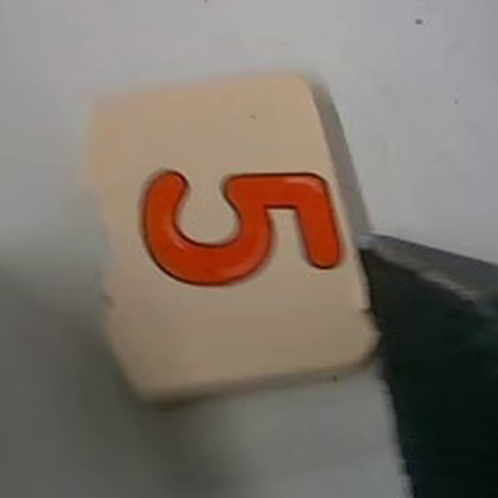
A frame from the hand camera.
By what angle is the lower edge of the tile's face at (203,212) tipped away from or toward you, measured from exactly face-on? toward by 22°
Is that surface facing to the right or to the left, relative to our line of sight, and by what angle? right by 1°
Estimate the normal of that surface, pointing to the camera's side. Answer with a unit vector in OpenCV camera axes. x=0.06, y=-0.35, z=-0.94
